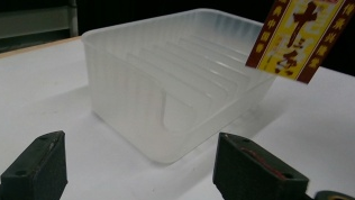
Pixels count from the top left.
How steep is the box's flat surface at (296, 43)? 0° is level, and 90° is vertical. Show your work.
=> Normal (right, down, forward): x=-0.36, y=0.22, z=-0.91
Up: x=0.21, y=-0.83, z=-0.52
Result: 78 degrees
